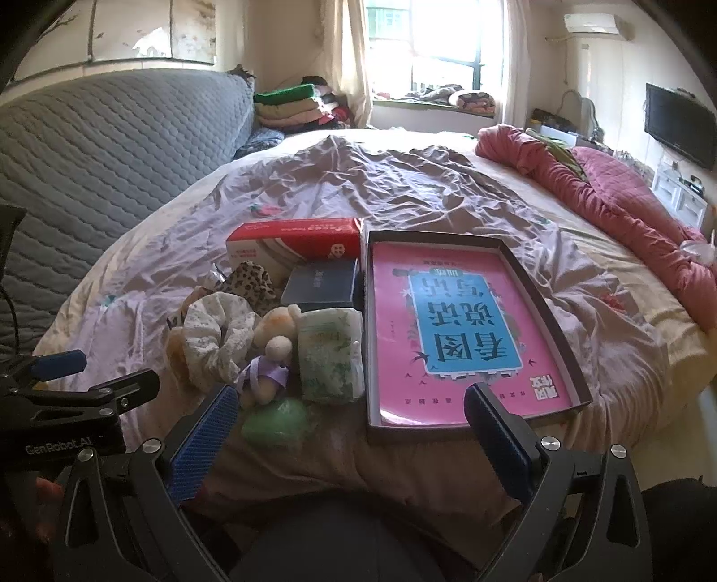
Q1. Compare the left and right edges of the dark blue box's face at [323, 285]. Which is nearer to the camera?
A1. right

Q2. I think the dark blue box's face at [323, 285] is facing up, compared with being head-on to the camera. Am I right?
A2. yes

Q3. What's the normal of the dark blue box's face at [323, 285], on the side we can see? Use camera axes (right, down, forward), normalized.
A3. [-0.09, -0.74, -0.66]

